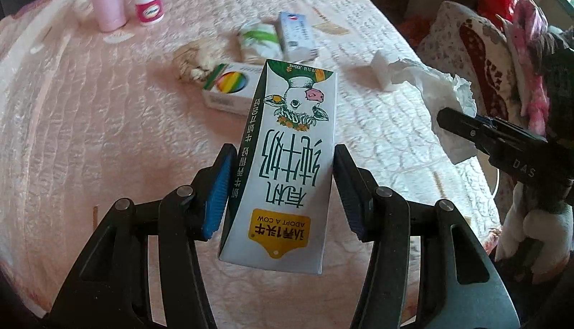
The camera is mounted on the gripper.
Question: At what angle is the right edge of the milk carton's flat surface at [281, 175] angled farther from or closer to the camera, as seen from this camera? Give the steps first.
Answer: Normal (right, down, forward): [0.13, -0.24, -0.96]
Result: 6 degrees farther

